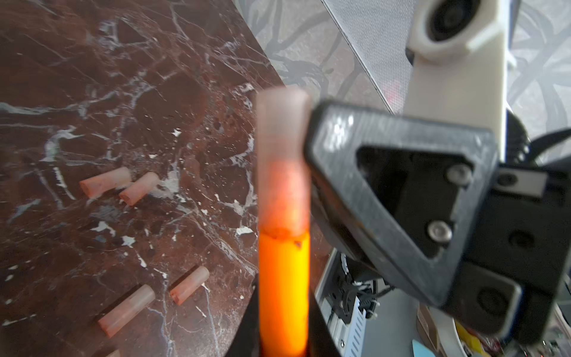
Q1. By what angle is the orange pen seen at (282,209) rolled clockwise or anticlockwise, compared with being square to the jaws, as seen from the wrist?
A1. 0°

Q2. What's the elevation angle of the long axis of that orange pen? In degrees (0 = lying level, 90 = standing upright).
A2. 32°

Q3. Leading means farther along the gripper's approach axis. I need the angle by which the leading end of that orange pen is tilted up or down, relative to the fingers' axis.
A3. Up by 73°

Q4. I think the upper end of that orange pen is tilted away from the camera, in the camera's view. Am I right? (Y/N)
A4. N

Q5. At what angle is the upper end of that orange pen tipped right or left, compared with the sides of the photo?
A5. 0°

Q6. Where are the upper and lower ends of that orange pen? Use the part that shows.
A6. (281,87) and (283,356)

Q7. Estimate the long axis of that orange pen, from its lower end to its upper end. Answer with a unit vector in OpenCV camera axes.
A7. x=0.00, y=-0.99, z=-0.17

